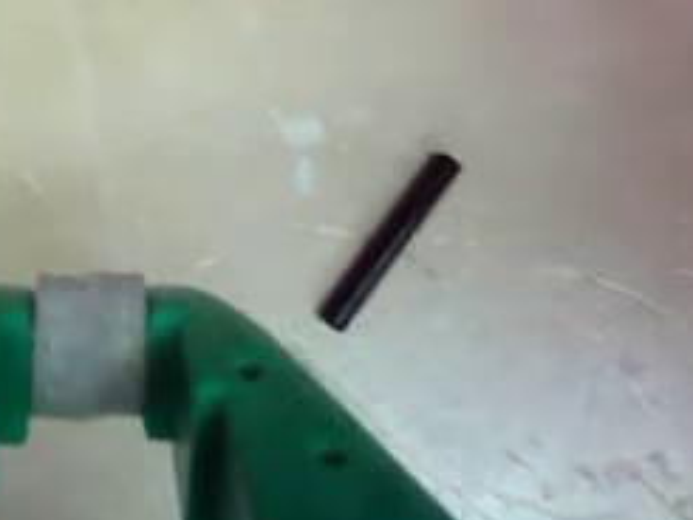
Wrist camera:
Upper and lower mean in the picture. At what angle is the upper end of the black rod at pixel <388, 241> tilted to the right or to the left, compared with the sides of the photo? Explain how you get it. Ends: upper <451, 155>; lower <326, 324>
Result: To the right by 36°.
